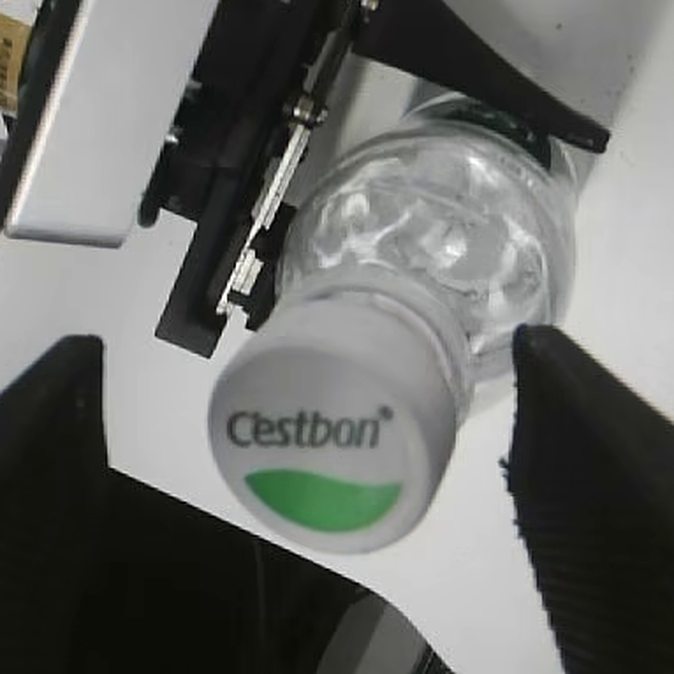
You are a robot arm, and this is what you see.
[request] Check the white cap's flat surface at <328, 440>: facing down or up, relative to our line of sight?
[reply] down
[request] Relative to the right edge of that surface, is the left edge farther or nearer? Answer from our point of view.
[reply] farther
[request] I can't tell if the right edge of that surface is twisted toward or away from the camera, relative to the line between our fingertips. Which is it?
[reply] toward
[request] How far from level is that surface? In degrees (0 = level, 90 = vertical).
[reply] 8°
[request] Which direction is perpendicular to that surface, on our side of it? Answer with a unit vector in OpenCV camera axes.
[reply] x=-0.21, y=0.31, z=-0.93
